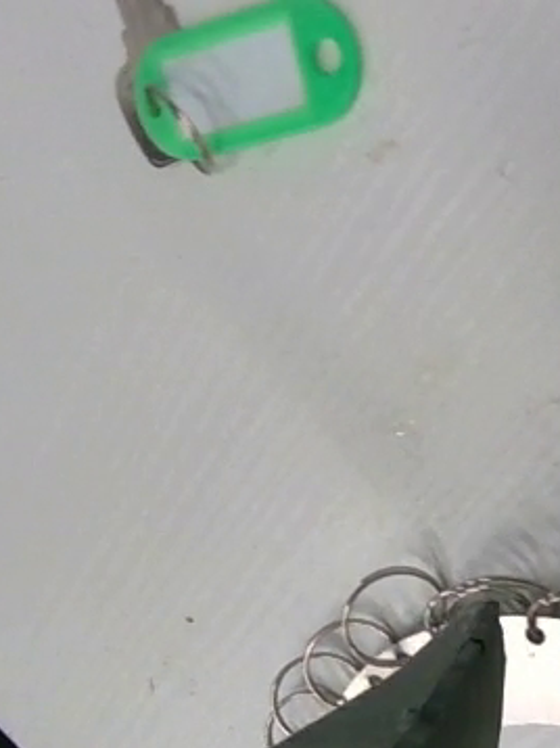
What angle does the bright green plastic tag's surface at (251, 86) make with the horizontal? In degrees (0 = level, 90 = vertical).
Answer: 3 degrees
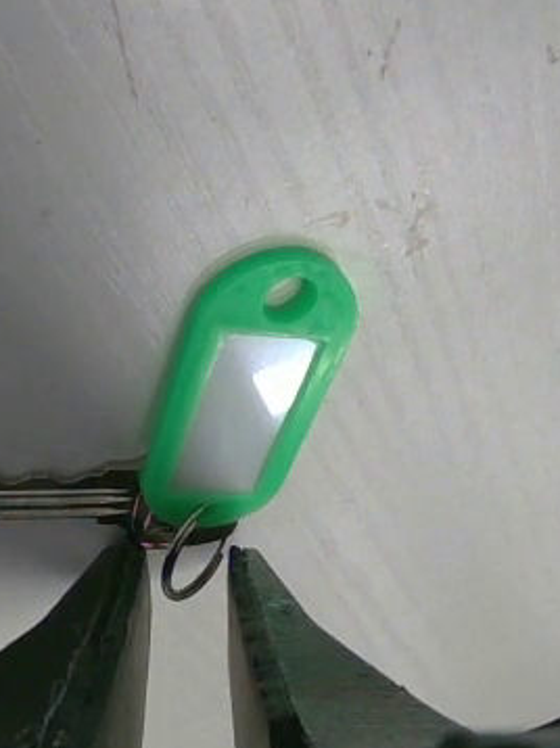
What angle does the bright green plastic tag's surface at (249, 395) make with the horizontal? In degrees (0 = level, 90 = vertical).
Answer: 3 degrees
